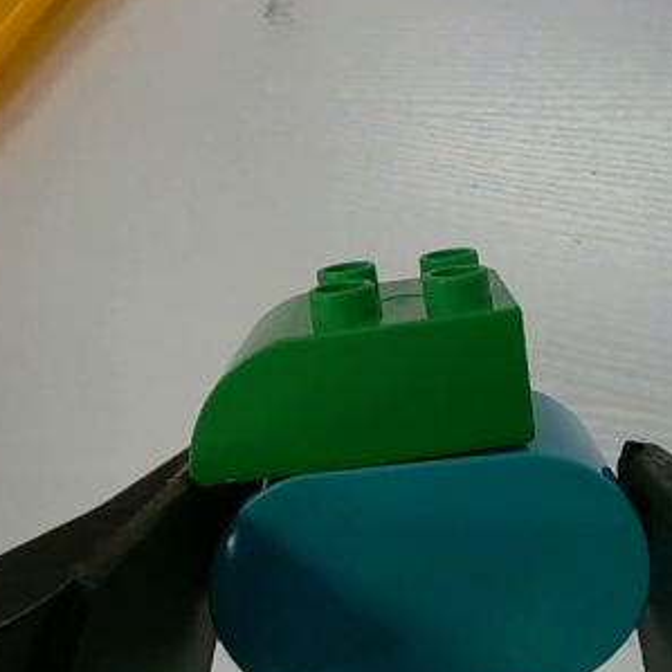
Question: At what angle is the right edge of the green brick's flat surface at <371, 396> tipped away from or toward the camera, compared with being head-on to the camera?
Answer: 1 degree toward

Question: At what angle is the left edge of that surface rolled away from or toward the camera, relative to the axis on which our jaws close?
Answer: 3 degrees toward

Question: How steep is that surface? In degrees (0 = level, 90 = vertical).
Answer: 35 degrees

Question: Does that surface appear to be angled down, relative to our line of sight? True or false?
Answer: True

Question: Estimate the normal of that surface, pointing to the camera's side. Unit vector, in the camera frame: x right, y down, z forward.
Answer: (-0.06, 0.21, -0.98)

